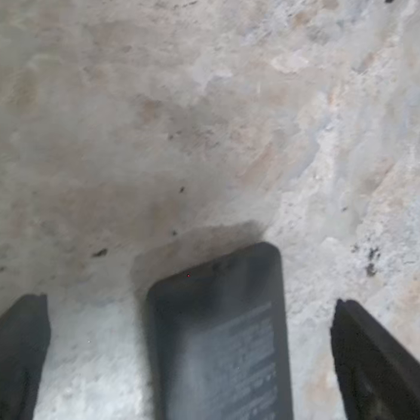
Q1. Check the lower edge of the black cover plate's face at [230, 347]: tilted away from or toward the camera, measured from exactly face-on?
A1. away from the camera

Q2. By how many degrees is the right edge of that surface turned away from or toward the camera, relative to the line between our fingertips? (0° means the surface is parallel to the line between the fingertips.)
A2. 29 degrees away from the camera

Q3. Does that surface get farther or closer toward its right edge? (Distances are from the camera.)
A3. farther

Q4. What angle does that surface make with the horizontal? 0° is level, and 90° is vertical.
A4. 1 degree

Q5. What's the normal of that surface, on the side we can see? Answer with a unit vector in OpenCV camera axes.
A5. (0.53, 0.21, -0.82)

